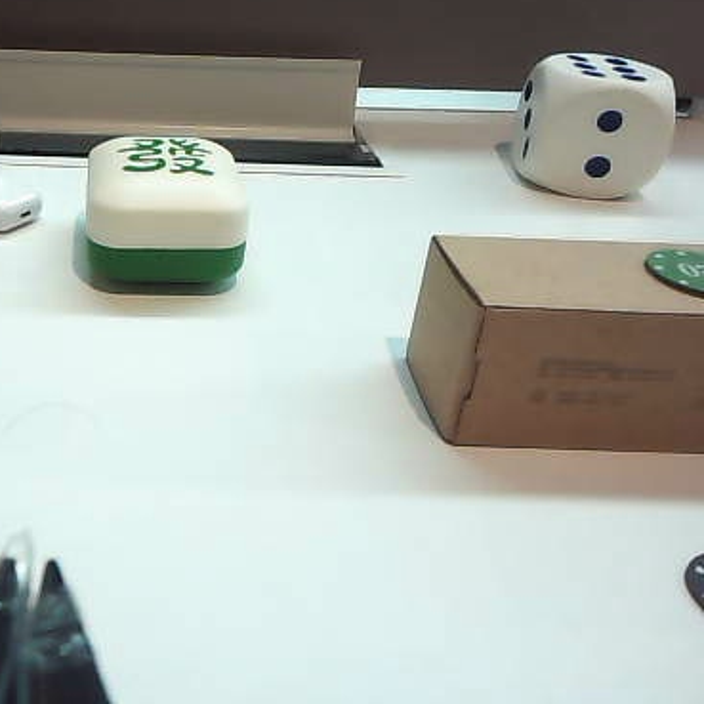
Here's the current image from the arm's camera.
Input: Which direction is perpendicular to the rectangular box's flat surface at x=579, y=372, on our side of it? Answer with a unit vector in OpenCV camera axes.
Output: x=0.21, y=0.53, z=-0.82
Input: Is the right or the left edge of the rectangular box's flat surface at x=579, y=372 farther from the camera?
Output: right
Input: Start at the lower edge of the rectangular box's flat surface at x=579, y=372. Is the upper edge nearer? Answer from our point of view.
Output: yes
